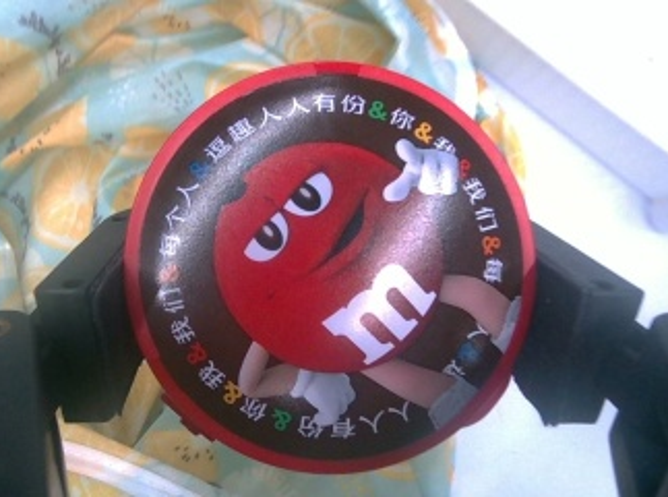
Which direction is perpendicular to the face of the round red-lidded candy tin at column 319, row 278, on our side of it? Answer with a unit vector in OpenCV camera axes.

x=0.11, y=0.07, z=-0.99

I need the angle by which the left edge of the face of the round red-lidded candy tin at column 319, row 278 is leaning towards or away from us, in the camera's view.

Towards by 4 degrees

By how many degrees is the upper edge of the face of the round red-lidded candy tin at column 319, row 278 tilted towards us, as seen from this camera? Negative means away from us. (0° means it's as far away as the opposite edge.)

8

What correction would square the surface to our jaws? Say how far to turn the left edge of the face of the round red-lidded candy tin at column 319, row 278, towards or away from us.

0 degrees

